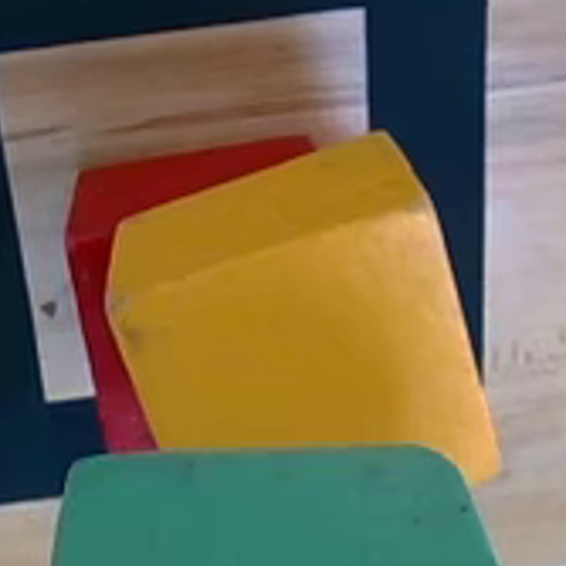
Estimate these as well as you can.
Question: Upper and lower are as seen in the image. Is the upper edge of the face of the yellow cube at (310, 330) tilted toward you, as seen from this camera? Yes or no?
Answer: Yes.

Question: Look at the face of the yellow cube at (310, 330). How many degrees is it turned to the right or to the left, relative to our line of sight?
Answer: To the right by 5 degrees.

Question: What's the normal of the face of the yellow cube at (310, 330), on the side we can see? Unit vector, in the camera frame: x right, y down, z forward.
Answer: (0.06, 0.30, -0.95)

